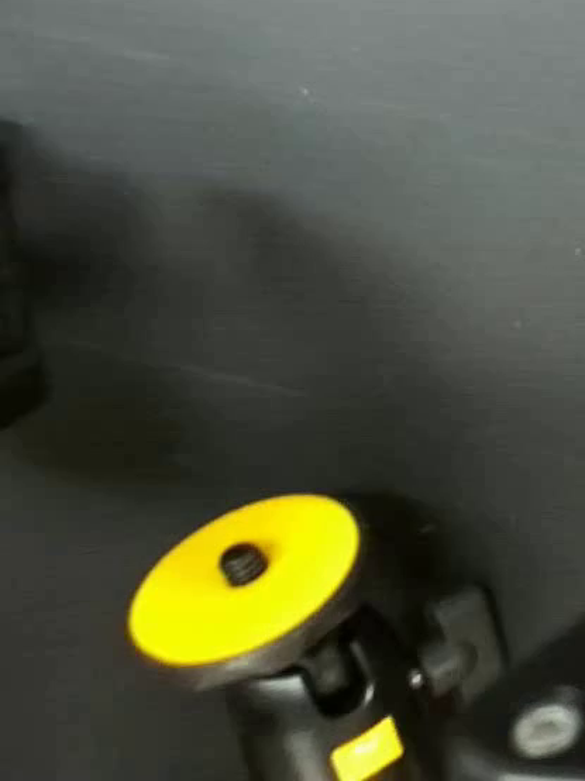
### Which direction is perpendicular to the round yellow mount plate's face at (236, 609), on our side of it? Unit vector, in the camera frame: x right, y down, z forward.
(-0.36, -0.74, -0.56)

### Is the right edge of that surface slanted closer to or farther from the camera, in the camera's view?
Closer.

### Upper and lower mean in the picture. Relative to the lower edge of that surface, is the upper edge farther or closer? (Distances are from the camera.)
Farther.

